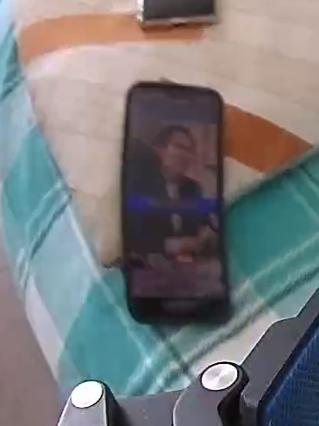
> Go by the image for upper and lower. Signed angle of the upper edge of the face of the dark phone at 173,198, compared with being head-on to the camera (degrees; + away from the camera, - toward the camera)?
12
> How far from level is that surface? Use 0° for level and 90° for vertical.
25°.
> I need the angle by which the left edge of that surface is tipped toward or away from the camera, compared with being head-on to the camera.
Away from the camera by 2°.
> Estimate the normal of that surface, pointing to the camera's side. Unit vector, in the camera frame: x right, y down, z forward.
(-0.06, -0.18, -0.98)
